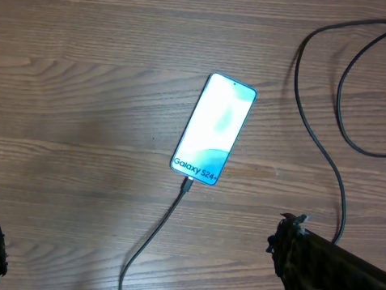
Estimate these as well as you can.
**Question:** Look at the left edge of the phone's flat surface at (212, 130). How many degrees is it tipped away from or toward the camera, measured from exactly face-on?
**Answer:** 16 degrees toward

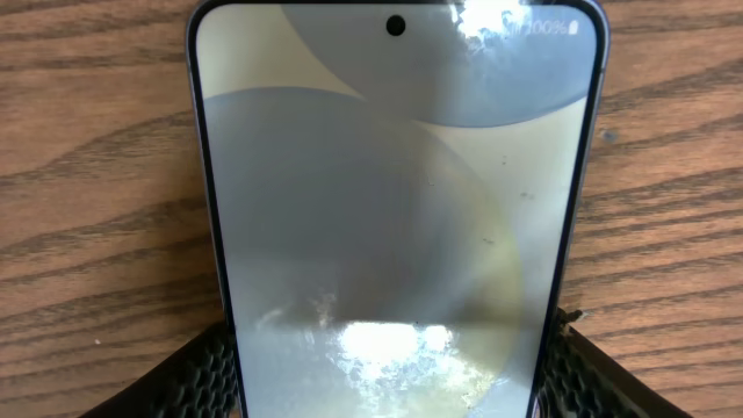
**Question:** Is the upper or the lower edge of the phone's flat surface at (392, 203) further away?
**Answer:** lower

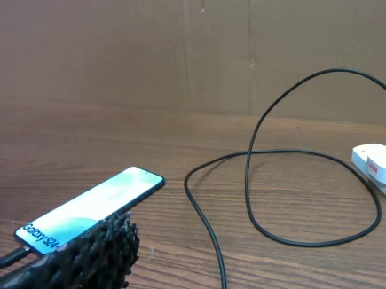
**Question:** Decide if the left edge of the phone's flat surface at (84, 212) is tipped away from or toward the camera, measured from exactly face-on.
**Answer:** away

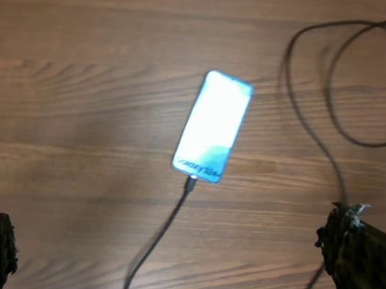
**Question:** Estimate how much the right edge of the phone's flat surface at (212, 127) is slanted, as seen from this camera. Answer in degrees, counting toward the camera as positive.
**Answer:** -14

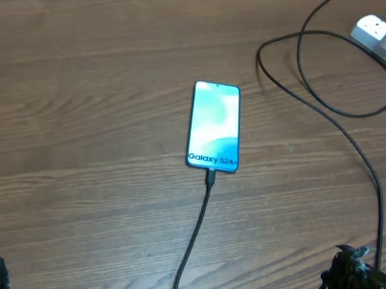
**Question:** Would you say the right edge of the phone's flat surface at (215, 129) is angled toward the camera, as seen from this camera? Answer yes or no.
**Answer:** no

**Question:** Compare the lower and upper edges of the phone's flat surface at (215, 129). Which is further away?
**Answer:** upper

